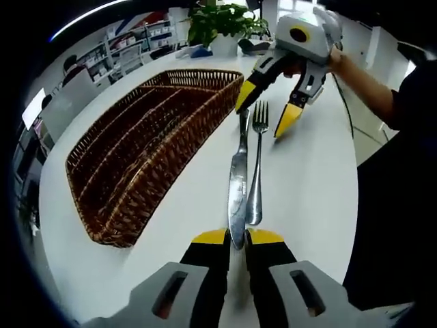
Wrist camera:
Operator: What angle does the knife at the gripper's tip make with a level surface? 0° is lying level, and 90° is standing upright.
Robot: 1°
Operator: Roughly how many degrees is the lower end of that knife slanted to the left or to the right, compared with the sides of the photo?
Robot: left by 5°
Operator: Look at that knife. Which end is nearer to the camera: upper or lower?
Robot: lower
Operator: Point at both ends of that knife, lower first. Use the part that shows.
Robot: 232,248 and 244,108
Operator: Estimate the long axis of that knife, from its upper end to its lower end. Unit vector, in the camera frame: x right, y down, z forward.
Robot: [-0.15, 0.80, -0.57]
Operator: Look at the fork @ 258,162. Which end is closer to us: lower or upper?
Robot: lower
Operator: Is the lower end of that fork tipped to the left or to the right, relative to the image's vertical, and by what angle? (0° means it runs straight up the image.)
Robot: left by 4°
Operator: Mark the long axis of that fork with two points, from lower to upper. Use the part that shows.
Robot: 252,224 and 260,101
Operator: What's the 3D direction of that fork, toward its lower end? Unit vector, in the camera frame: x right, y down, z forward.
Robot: [-0.21, 0.80, -0.57]
